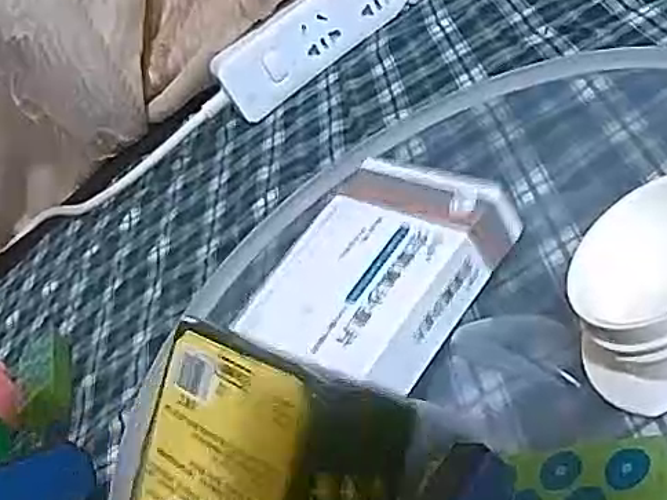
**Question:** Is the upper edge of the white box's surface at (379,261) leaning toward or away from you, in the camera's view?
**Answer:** away

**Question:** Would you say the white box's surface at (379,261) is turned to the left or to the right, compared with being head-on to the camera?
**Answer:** left

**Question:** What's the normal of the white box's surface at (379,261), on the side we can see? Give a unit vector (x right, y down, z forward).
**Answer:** x=-0.57, y=-0.64, z=-0.51

